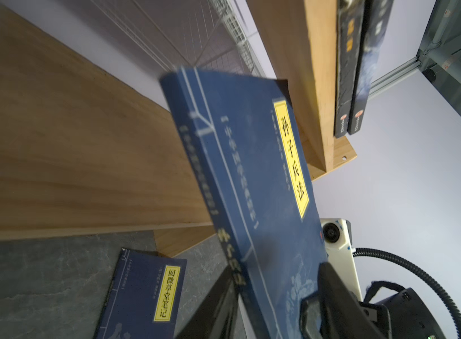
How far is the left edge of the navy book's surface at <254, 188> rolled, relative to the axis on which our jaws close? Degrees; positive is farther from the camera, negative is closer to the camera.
-65
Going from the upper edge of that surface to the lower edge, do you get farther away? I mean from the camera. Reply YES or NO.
NO
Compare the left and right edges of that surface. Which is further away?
Right.
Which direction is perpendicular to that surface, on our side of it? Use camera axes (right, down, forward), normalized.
[0.80, -0.15, -0.58]
